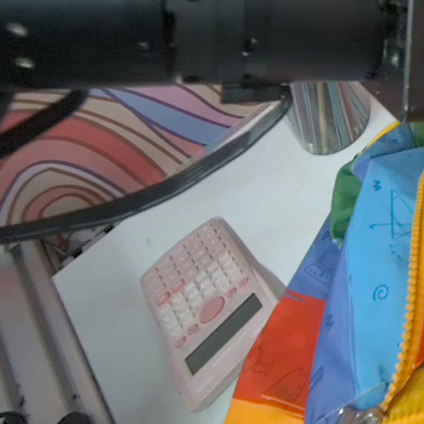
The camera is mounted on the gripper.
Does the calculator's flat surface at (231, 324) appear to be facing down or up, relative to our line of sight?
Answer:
up
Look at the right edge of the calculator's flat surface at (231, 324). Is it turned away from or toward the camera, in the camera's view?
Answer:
toward
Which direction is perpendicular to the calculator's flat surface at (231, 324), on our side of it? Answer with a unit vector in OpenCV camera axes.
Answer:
x=-0.54, y=-0.48, z=-0.69
